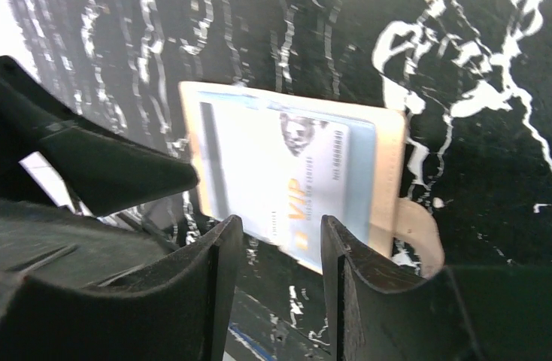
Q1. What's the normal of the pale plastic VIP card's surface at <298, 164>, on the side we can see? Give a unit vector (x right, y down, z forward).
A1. (-0.67, 0.34, -0.65)

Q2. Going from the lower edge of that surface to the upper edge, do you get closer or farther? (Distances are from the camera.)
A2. closer

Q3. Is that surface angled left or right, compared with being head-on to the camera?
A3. left

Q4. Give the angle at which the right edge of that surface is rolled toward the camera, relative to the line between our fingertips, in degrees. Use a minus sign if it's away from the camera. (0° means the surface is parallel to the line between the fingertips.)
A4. 40

